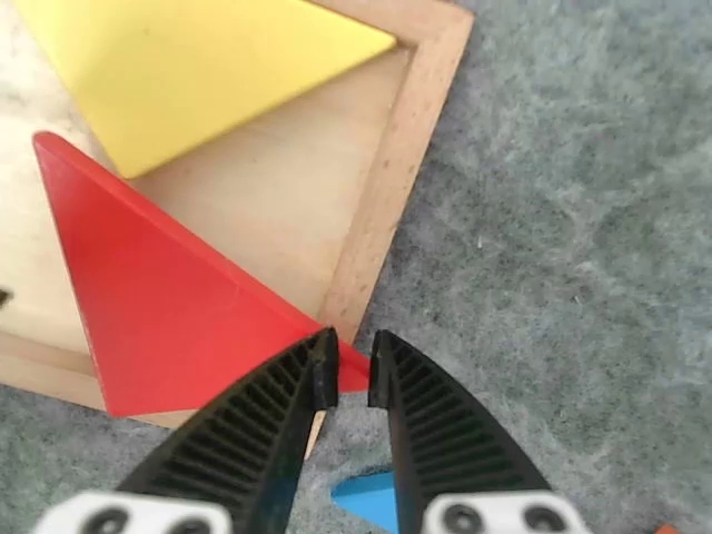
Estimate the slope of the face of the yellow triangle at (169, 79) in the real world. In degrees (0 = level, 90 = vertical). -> 2°
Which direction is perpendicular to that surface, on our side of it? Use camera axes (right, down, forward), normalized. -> (0.02, 0.29, -0.96)
